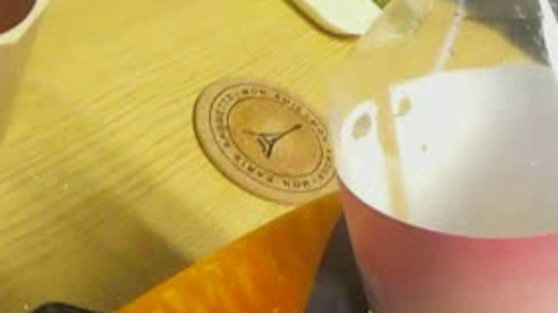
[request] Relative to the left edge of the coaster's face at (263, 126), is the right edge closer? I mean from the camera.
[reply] No
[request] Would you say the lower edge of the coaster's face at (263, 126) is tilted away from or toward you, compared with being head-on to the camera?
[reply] Toward
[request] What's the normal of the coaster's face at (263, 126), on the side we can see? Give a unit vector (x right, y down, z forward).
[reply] [0.35, -0.59, -0.73]
